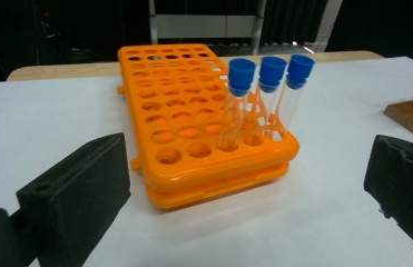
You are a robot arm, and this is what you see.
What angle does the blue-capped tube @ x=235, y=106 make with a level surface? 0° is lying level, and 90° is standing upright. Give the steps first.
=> Ends: upper x=244, y=59; lower x=226, y=151
Axis, lower to upper (right, down, forward): x=0.07, y=-0.72, z=-0.69
Up: x=0.05, y=-0.78, z=-0.63
Result: 85 degrees.
